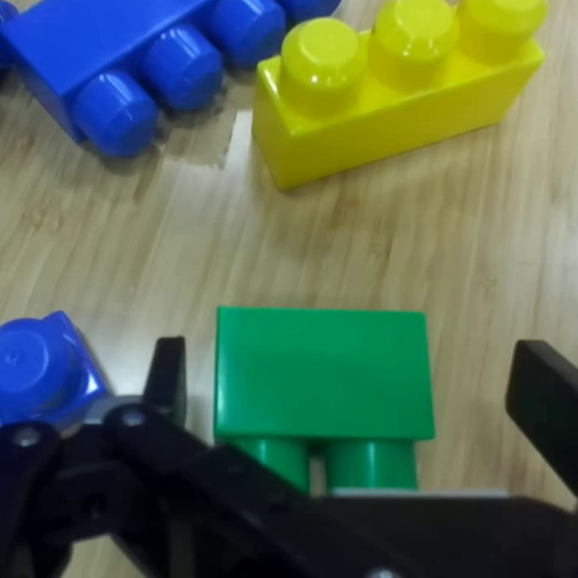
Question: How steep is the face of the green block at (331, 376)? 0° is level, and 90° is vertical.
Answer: 2°

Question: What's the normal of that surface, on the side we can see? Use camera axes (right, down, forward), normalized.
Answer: [0.07, -0.27, -0.96]

